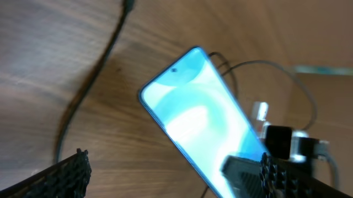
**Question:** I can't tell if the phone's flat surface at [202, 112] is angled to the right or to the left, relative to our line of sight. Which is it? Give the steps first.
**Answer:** Normal (right, down, forward): [0.43, -0.01, -0.90]
Result: to the right

